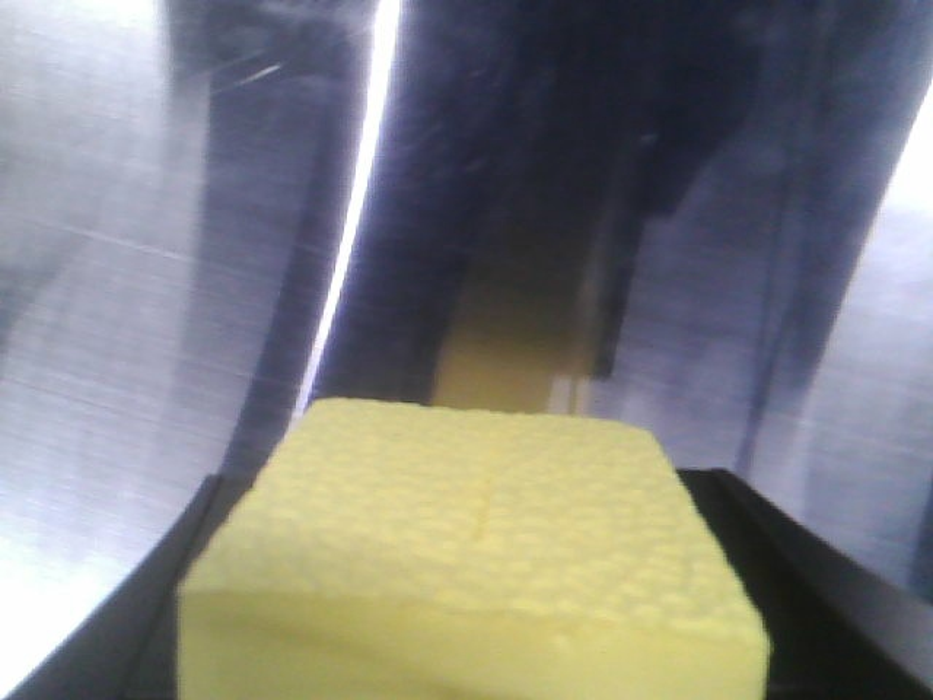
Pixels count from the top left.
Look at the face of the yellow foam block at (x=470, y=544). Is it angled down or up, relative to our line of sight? Up.
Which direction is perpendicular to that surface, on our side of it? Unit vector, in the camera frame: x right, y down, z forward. [0.07, -0.95, -0.31]
